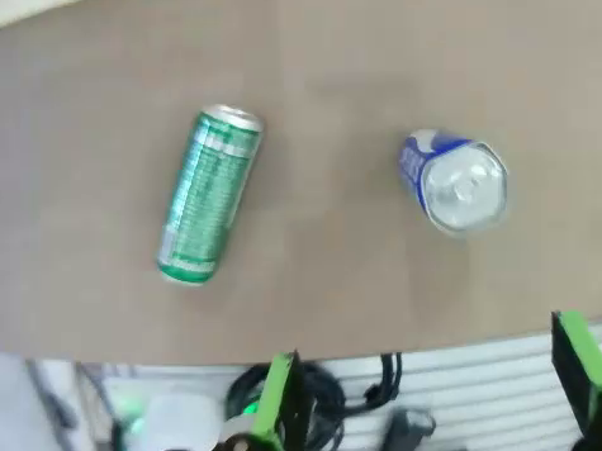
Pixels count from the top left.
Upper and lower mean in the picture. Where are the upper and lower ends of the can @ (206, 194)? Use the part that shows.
(235, 107) and (181, 282)
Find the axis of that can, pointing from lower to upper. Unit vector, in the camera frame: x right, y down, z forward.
(0.33, -0.90, -0.27)
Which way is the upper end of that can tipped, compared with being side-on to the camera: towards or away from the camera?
towards
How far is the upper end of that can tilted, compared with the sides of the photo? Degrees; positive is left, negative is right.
-17
